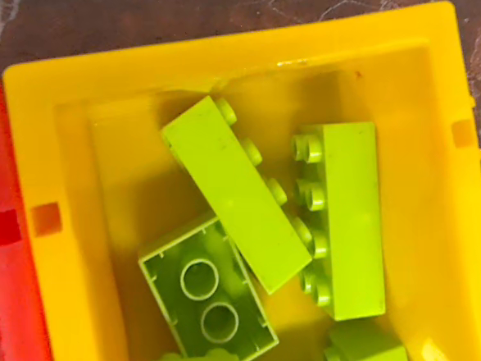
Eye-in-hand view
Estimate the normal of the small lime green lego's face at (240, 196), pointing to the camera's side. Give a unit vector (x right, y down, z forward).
[0.16, 0.08, -0.98]
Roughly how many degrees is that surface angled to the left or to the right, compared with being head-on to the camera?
10° right.
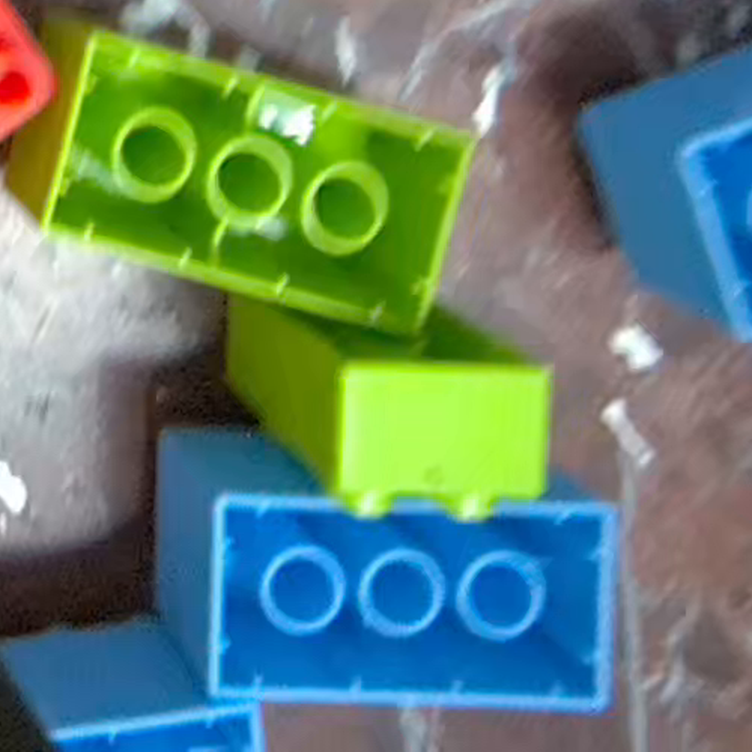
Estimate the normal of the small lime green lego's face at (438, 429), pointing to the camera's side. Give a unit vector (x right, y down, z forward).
[0.52, 0.39, -0.76]
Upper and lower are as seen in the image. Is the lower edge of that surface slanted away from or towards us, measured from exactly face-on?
Away.
